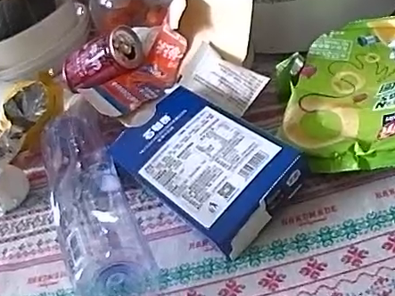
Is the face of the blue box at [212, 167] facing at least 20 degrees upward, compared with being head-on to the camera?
yes

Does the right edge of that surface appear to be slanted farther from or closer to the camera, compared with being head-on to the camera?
closer to the camera

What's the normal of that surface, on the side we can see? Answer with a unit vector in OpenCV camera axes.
(-0.40, -0.63, -0.67)

